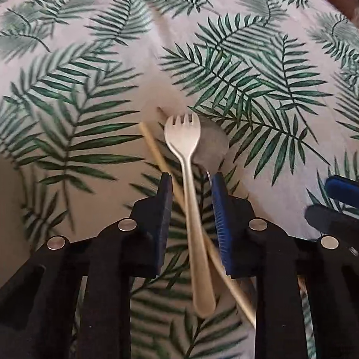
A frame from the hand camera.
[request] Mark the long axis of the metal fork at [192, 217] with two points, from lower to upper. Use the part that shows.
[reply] [206, 317] and [180, 114]
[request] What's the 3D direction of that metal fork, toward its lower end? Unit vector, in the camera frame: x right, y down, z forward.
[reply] x=0.11, y=0.99, z=-0.11
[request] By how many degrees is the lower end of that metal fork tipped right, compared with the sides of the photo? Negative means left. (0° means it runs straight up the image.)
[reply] 7
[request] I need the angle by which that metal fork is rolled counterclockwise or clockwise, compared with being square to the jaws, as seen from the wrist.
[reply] Counterclockwise by 9°.
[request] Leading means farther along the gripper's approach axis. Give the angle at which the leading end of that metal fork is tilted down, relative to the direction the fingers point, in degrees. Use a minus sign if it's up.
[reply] -54
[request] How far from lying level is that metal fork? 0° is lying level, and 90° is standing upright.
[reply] 11°.
